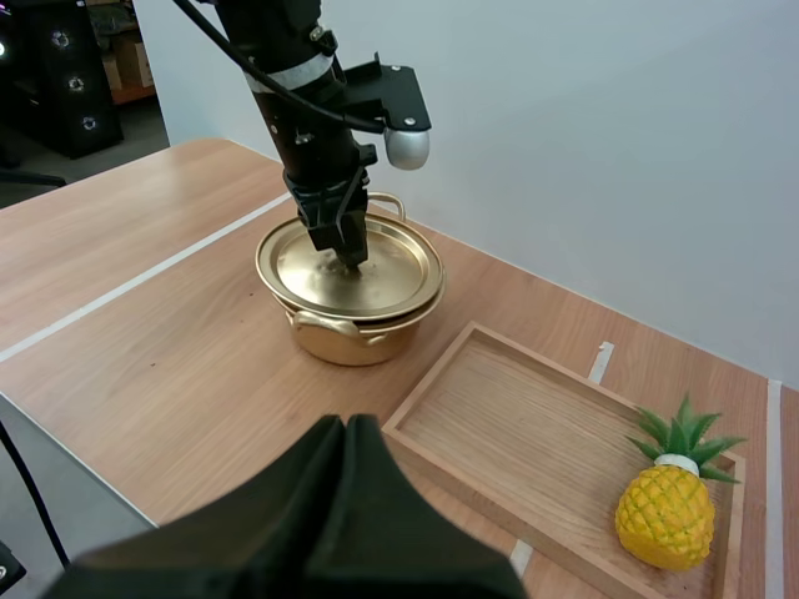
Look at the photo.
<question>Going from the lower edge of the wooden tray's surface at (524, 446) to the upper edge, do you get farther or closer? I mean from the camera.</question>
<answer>Farther.</answer>
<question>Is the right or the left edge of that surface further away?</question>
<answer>Right.</answer>
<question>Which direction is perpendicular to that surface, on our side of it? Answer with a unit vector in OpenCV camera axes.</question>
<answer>x=0.11, y=-0.74, z=-0.67</answer>
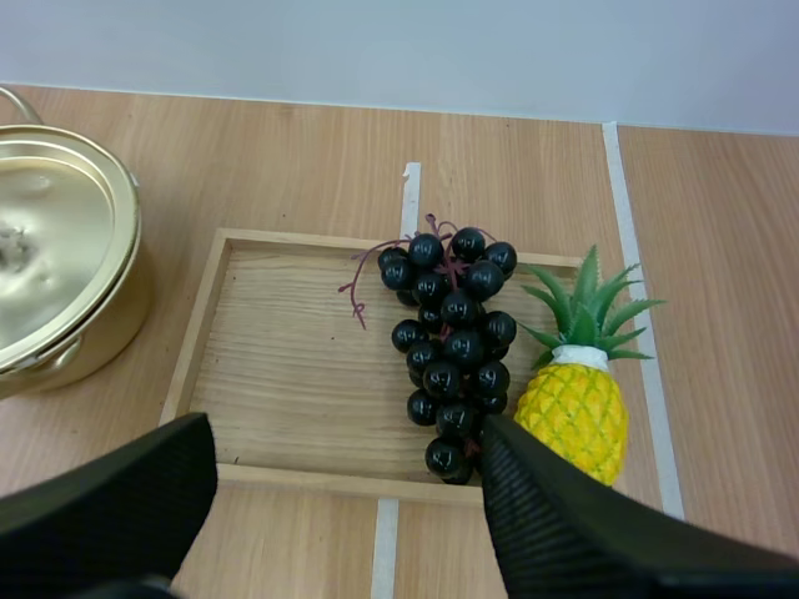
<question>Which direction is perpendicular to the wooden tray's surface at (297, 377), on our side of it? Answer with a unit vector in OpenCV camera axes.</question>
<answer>x=0.02, y=-0.44, z=-0.90</answer>
